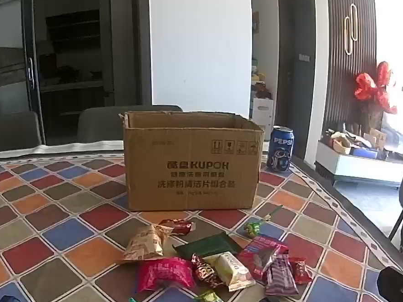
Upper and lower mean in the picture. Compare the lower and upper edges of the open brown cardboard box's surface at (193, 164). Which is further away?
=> lower
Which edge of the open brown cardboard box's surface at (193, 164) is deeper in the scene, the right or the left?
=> right
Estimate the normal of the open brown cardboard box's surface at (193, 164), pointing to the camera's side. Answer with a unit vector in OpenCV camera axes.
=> [0.20, 0.34, -0.92]
